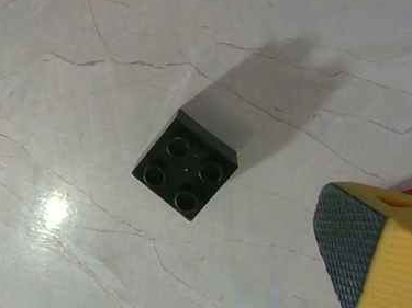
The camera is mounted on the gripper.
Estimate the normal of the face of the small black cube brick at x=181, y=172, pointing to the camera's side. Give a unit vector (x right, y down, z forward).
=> (0.02, 0.25, -0.97)
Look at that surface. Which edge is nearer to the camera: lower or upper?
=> The upper edge
